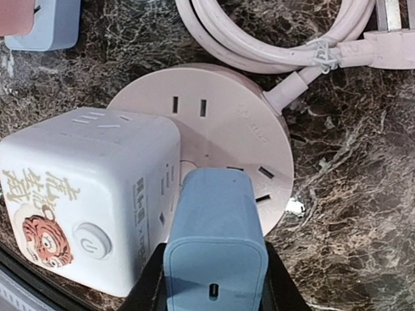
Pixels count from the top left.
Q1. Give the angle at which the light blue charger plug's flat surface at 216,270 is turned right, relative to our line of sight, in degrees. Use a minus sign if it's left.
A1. 0

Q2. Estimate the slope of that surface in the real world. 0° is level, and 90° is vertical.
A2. 10 deg

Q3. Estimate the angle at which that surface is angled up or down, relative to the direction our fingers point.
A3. 15 deg up

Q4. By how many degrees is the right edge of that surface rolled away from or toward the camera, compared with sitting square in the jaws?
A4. 0 deg

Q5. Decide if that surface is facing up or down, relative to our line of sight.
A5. down

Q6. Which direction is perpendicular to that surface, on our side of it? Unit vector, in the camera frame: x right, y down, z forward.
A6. x=-0.03, y=0.33, z=-0.94

